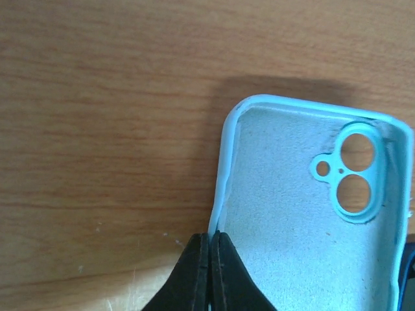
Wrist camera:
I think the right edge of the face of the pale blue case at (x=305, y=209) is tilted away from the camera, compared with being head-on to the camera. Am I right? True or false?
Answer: true
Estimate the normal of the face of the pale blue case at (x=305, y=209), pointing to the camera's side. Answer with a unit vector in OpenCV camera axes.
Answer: (0.21, 0.02, -0.98)
